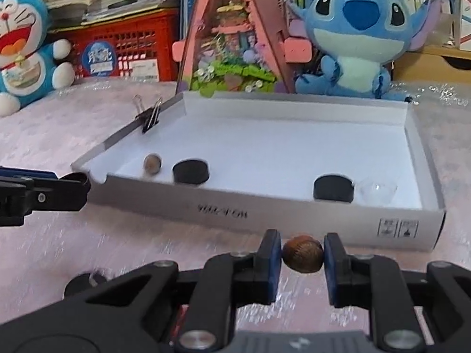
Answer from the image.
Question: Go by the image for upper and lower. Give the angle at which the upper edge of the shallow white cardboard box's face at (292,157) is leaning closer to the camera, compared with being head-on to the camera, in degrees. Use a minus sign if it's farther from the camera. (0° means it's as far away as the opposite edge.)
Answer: -62

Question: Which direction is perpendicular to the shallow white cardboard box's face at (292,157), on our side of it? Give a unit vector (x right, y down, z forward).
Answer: x=-0.08, y=-0.85, z=-0.51

